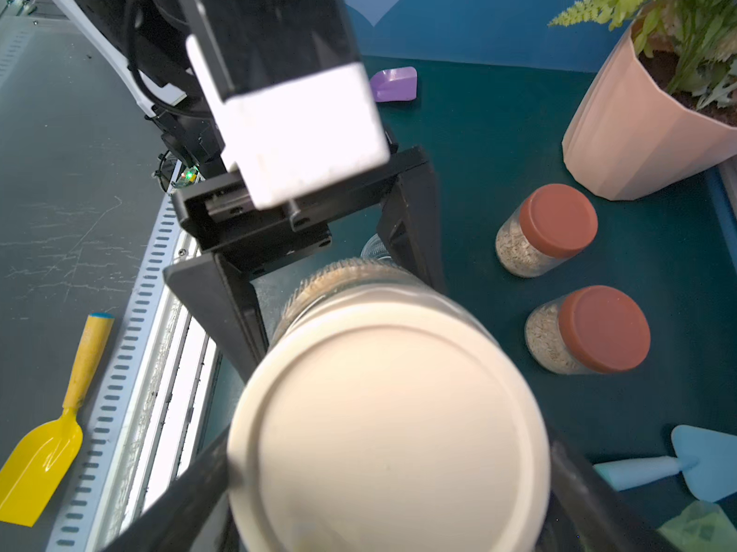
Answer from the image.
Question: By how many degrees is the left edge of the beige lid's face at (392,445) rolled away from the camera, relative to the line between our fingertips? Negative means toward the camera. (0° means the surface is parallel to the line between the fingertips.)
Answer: 2

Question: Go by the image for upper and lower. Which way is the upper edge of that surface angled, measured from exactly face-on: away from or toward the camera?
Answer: toward

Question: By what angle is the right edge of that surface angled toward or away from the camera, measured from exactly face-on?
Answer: 0 degrees

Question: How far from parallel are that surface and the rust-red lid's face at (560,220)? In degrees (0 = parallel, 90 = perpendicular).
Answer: 19 degrees

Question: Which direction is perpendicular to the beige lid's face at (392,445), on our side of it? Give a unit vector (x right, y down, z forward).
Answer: x=-0.06, y=0.10, z=-0.99

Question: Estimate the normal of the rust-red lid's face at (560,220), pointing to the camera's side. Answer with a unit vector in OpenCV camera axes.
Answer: x=0.00, y=-0.22, z=-0.98

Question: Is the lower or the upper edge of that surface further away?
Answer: upper

